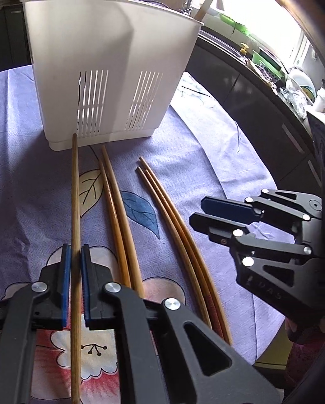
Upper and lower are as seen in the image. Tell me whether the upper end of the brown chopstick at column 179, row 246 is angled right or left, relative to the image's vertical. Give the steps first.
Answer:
Ends: upper column 138, row 166; lower column 209, row 328
Result: Left
